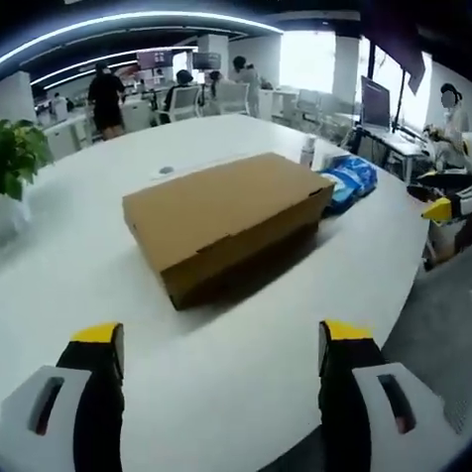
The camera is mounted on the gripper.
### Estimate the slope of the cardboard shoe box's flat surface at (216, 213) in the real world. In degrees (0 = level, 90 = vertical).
2 degrees

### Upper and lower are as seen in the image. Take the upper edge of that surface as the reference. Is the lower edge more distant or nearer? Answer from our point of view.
Nearer

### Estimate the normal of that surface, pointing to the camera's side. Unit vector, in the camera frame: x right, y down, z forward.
[0.05, -0.71, -0.71]

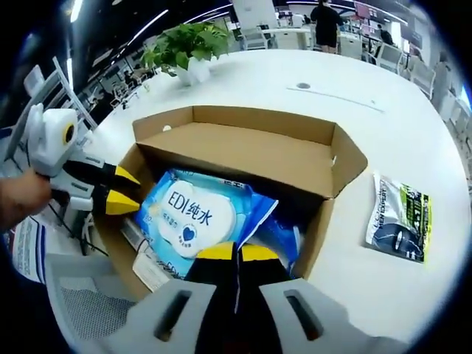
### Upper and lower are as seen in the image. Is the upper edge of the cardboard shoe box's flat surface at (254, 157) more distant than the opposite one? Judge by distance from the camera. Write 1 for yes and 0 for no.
1

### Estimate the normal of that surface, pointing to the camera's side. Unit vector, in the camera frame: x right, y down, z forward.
[0.00, -0.86, -0.52]

